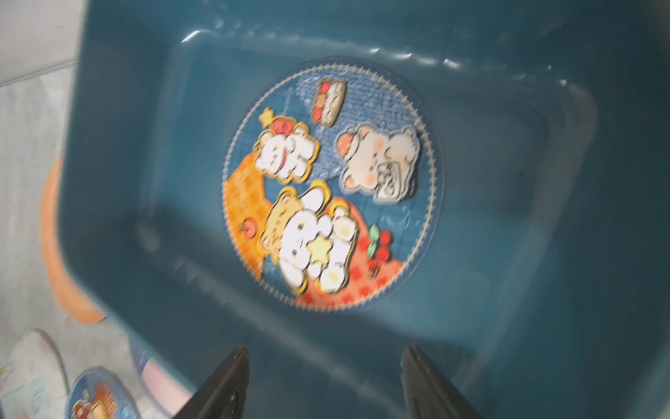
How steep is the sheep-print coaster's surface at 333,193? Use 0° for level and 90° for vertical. 1 degree
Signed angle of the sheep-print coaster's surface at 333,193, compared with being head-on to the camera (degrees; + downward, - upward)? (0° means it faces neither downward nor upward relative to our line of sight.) -3
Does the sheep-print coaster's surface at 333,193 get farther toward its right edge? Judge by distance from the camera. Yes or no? No
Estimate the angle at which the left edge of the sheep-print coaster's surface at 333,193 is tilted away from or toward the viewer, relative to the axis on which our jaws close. 22 degrees away
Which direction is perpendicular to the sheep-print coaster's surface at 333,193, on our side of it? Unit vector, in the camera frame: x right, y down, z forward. x=-0.35, y=0.00, z=-0.94
